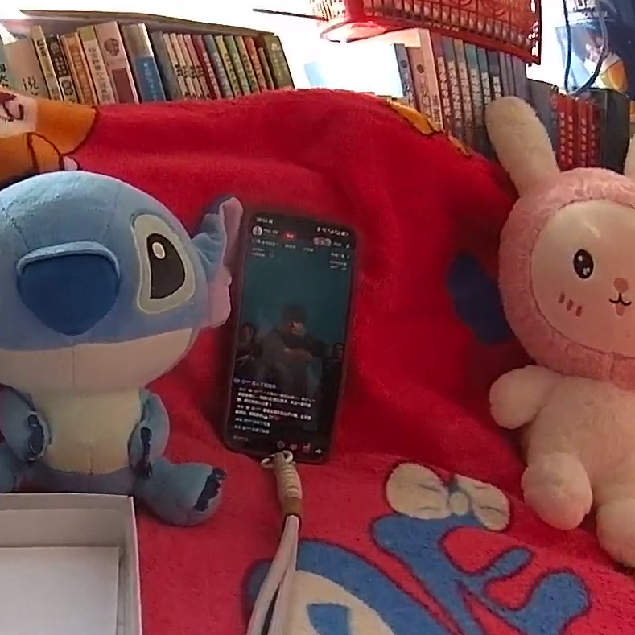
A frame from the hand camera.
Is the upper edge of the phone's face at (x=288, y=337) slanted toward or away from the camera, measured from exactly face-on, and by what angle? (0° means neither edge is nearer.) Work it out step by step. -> Normal (right, down, forward): x=0.17, y=0.02, z=-0.99
Result: toward by 3°
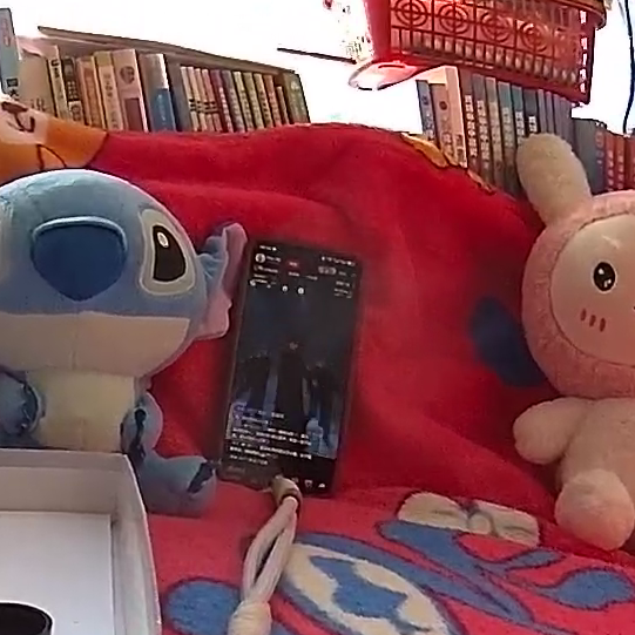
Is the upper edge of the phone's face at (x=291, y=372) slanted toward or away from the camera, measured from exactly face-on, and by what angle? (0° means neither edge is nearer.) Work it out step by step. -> Normal (right, down, forward): x=0.13, y=-0.23, z=-0.97
Result: away by 9°
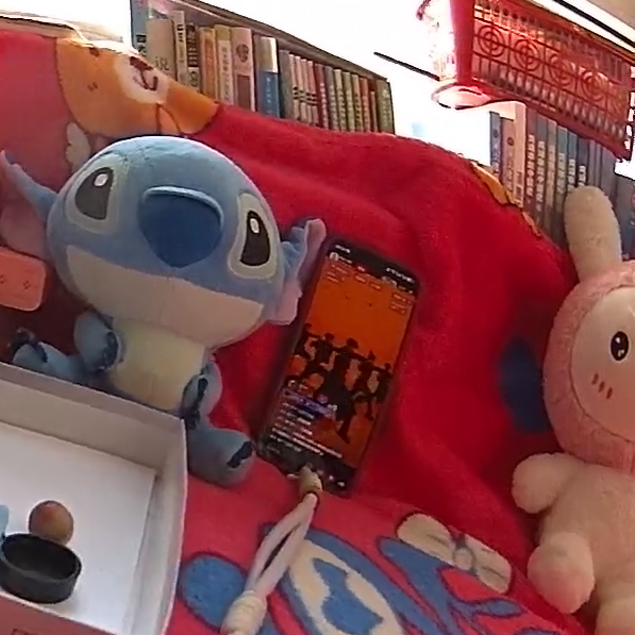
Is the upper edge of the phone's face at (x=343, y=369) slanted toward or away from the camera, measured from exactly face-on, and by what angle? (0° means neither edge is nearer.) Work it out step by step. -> Normal (right, down, forward): x=0.10, y=-0.16, z=-0.98
Result: away by 6°
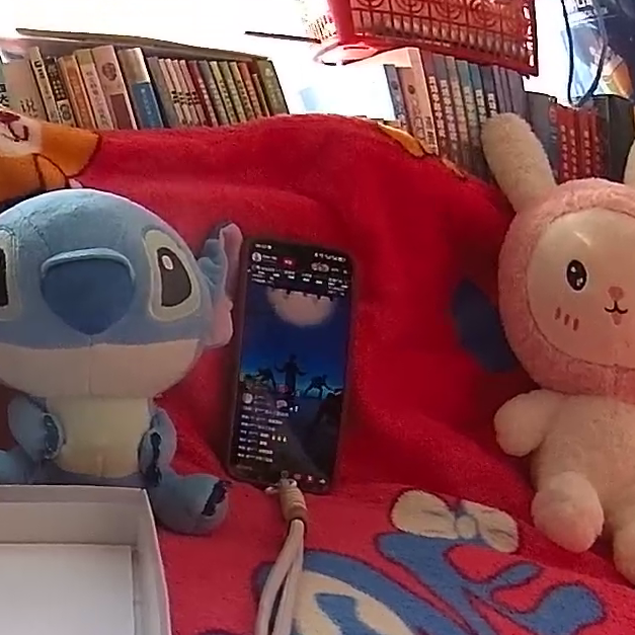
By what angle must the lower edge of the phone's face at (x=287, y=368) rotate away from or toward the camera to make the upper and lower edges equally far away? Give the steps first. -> Normal (right, down, forward): x=0.16, y=-0.11, z=-0.98
Result: turn it away from the camera by 2°
